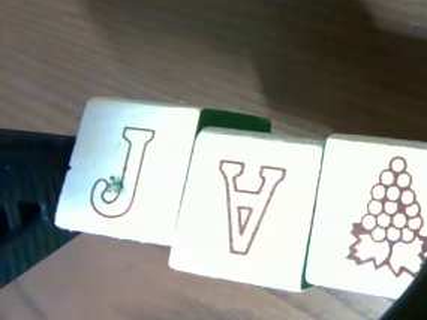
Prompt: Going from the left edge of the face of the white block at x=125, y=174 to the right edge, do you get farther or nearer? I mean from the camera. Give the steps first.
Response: Normal (right, down, forward): (-0.59, -0.01, -0.81)
Result: Nearer

